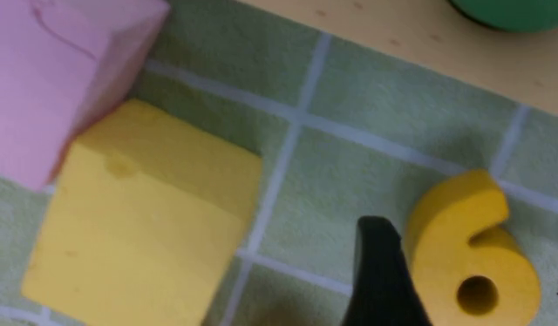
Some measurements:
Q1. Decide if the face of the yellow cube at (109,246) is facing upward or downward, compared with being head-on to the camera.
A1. Down.

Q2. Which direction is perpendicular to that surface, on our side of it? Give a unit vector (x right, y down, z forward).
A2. [-0.01, 0.30, -0.95]

